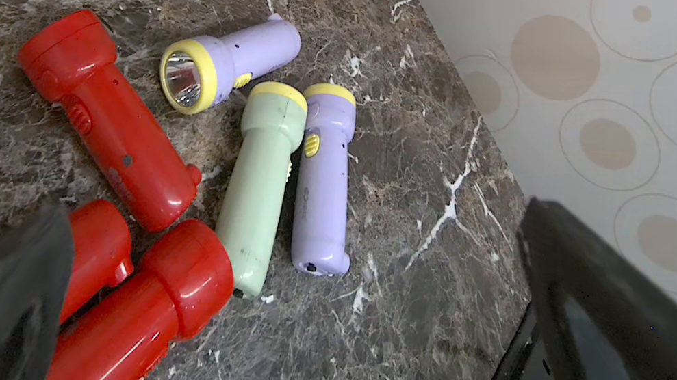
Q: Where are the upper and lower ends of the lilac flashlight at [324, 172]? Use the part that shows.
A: [331, 84] and [316, 274]
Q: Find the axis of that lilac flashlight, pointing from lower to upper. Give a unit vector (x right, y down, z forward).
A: [0.09, -0.94, 0.33]
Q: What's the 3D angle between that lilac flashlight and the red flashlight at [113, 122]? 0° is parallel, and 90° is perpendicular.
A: 59°
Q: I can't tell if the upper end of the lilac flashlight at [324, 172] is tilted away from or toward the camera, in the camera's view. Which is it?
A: away
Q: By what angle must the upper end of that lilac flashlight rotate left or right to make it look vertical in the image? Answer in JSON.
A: {"turn": "left", "degrees": 5}
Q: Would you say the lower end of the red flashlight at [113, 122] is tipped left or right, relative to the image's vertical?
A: right
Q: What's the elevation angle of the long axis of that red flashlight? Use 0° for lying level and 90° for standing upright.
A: 4°
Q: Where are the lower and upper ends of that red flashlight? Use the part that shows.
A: [177, 219] and [49, 25]
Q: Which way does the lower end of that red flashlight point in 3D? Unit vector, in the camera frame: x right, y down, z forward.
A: [0.56, 0.74, 0.38]
